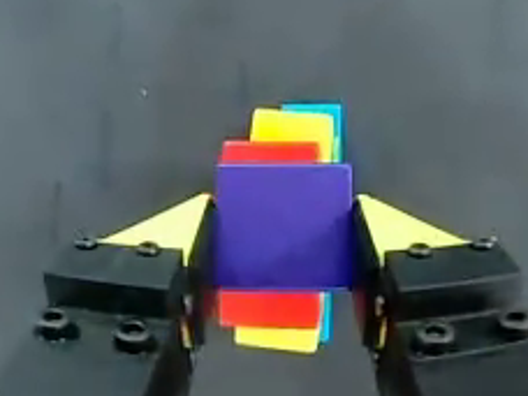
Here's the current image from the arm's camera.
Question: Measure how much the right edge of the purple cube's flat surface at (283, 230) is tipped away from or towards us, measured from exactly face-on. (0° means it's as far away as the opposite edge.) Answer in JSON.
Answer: {"direction": "towards", "degrees": 1}

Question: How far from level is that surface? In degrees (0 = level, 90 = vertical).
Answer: 5°

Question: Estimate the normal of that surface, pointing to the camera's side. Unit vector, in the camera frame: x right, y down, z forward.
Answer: x=-0.05, y=-0.03, z=-1.00

